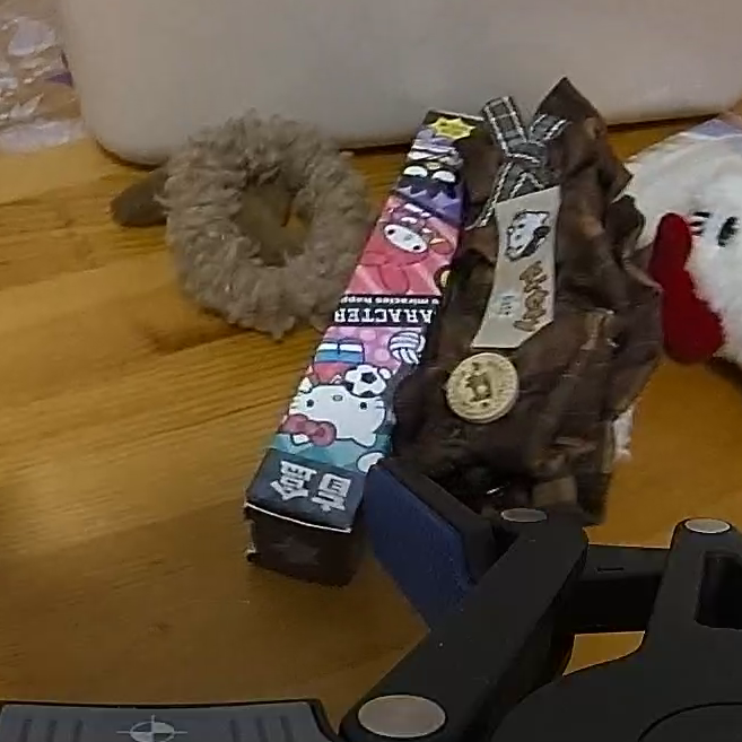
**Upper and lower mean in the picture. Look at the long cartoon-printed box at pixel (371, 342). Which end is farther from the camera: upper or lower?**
upper

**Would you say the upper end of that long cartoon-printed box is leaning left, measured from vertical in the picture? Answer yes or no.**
no

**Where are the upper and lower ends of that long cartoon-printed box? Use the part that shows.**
(458, 109) and (270, 570)

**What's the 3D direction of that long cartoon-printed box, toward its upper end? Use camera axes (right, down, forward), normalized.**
[0.29, -0.71, 0.64]

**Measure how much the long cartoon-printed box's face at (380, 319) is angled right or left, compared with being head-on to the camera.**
1° right

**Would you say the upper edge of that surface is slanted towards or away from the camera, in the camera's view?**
away

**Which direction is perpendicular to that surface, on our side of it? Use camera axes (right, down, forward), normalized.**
[0.01, -0.67, -0.74]

